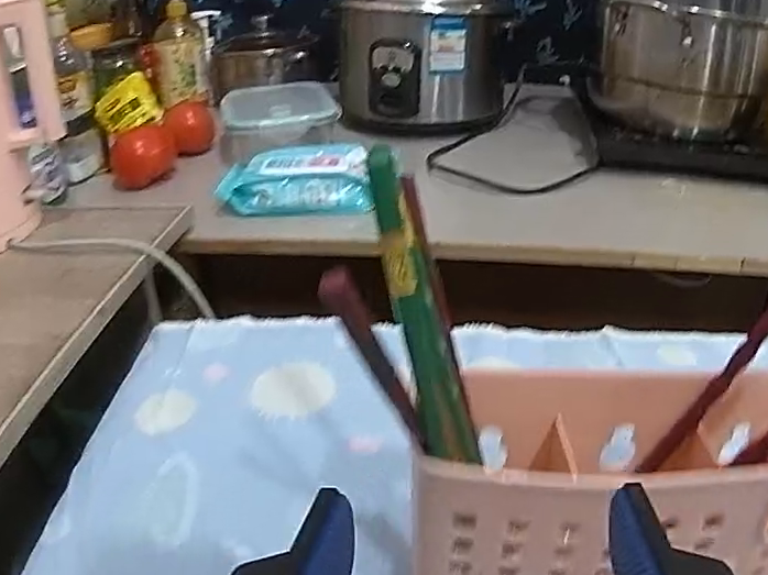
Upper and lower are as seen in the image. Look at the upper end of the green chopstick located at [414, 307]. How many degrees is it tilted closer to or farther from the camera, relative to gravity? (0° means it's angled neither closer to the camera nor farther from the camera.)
0°
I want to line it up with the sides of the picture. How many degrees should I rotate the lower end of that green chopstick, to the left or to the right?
Turn it 13° to the left
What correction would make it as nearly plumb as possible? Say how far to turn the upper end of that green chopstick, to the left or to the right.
Turn it 12° to the right
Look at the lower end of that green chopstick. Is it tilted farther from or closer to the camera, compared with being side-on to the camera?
Farther from the camera
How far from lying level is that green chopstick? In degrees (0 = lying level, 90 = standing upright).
78°
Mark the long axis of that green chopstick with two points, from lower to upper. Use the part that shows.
[453, 468] and [377, 145]
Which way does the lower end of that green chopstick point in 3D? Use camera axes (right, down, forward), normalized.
(0.22, 0.84, 0.50)
